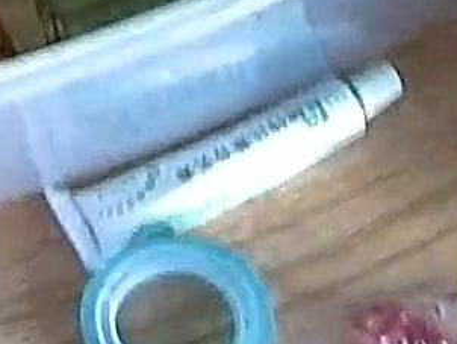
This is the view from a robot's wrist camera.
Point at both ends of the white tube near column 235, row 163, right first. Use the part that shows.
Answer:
column 400, row 77 and column 63, row 237
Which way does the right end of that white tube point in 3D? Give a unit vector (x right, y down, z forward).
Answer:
[0.88, -0.44, 0.17]
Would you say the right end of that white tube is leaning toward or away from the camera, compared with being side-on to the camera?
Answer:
Away from the camera.
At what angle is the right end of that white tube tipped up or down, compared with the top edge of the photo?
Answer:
26° up.
